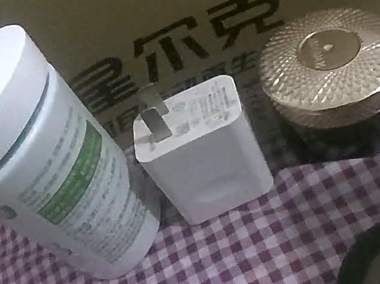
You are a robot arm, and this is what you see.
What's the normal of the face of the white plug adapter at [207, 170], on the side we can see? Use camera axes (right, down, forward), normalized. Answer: (0.15, 0.68, -0.72)
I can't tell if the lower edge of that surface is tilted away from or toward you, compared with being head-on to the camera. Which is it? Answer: away from me
